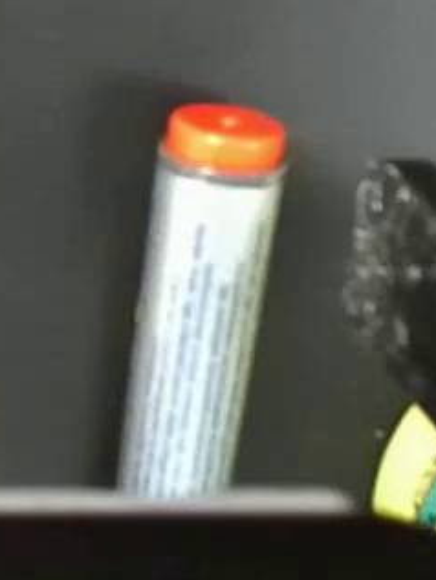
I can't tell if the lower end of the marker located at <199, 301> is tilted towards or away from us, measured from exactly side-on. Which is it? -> Away
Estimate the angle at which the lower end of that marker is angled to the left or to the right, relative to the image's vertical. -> Left by 10 degrees
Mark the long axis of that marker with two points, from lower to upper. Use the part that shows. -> <164, 502> and <233, 106>
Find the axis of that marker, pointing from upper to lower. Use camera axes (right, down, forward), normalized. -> (-0.17, 0.87, 0.46)
